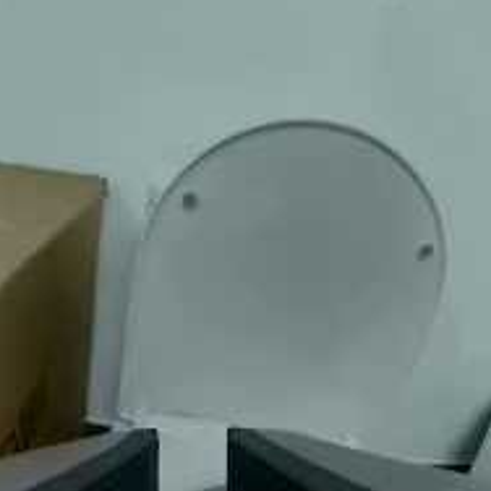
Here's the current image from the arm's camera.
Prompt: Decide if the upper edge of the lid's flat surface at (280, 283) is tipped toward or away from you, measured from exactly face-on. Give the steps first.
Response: Normal (right, down, forward): (0.09, 0.28, -0.96)
Result: Toward me

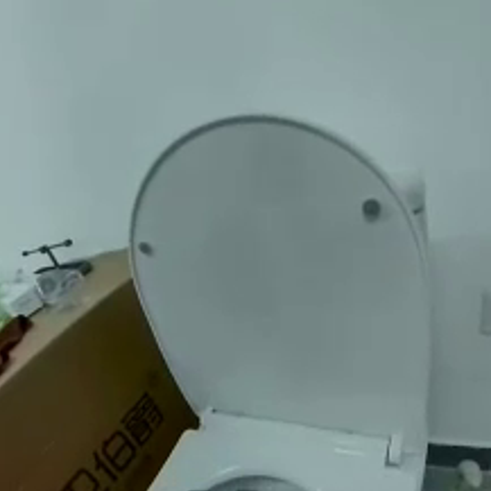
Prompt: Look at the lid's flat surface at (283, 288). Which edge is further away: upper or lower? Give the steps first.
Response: Normal (right, down, forward): (-0.44, 0.32, -0.84)
Result: The lower edge

